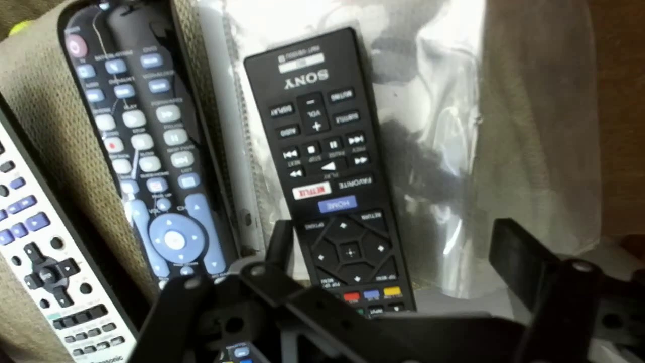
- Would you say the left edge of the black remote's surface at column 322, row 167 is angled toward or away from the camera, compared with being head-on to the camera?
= away from the camera
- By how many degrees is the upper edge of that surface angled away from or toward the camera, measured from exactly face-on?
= toward the camera by 16°
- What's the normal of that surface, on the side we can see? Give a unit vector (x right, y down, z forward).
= [-0.14, 0.30, -0.94]
